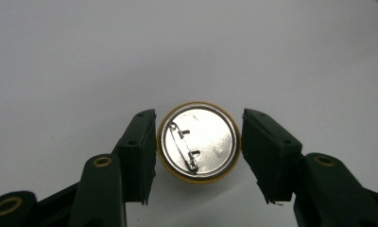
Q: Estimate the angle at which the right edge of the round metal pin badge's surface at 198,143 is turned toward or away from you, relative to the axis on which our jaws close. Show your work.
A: Normal (right, down, forward): [0.07, -0.35, -0.93]
Line between the fingertips: [1.00, 0.00, 0.05]
Result: 1 degree away
